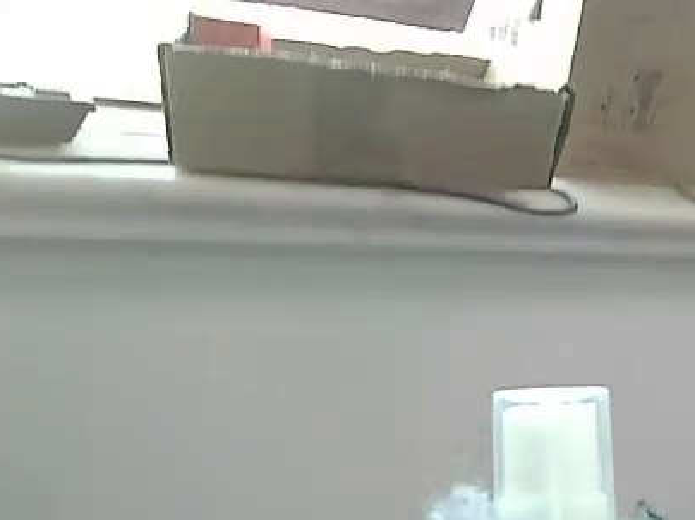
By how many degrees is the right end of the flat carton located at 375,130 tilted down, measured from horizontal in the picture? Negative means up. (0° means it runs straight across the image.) 8
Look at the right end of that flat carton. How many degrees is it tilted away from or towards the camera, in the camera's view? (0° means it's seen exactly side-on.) Away by 4 degrees
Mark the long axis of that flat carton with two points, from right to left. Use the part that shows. 567,155 and 160,101
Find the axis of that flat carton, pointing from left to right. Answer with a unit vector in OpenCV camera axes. x=1.00, y=0.06, z=0.03
